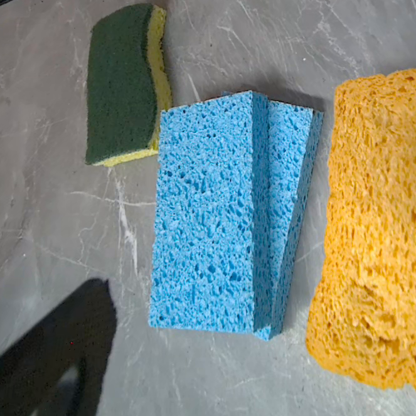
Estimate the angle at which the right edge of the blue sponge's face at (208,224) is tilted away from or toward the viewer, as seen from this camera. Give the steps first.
Normal (right, down, forward): x=-0.68, y=-0.01, z=-0.74
Result: 43° toward.

